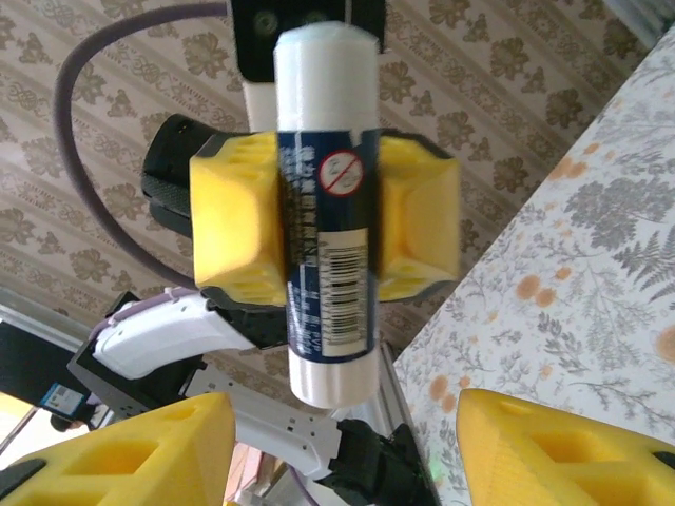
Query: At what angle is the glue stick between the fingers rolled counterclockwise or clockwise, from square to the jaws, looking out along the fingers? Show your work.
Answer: Ends: upper (327, 22); lower (329, 408)
Axis, lower to upper (right, down, forward): (0.00, -0.98, -0.21)
Fingers: (0.00, -0.42, 0.91)
Result: 1 degree clockwise
